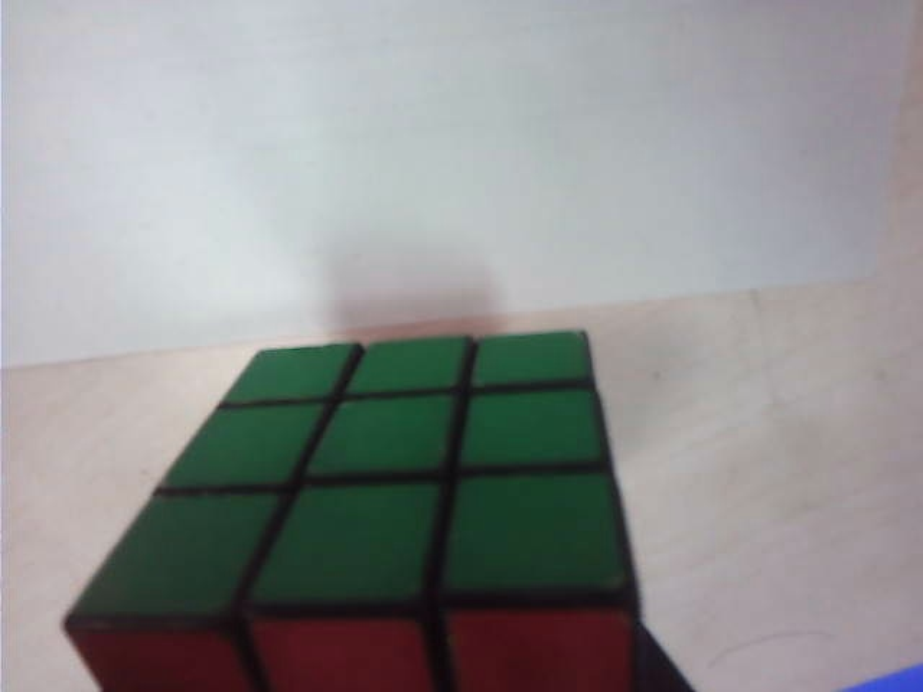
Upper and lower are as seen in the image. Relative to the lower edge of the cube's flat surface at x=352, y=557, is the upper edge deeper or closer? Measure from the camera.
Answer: deeper
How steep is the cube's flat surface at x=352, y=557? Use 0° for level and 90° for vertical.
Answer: 88°
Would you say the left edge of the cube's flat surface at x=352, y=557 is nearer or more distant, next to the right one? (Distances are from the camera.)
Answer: more distant
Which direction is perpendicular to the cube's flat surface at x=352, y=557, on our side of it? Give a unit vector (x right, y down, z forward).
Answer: (-0.16, -0.87, -0.46)
